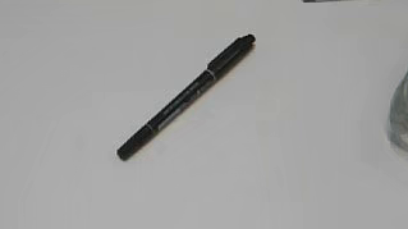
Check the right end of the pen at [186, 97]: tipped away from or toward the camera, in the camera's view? Away
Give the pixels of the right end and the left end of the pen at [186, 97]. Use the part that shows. [253, 37] and [119, 157]
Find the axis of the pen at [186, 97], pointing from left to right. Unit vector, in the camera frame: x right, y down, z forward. [0.66, -0.62, 0.43]
